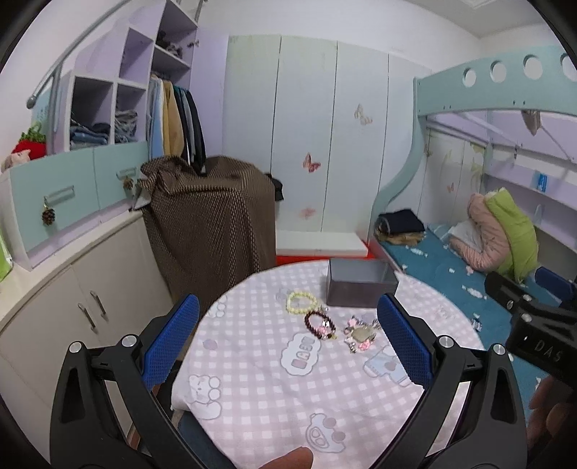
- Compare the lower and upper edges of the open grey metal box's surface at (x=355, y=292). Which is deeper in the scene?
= lower
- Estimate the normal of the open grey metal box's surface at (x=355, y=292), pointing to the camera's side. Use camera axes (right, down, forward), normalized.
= (-0.14, 0.36, -0.92)
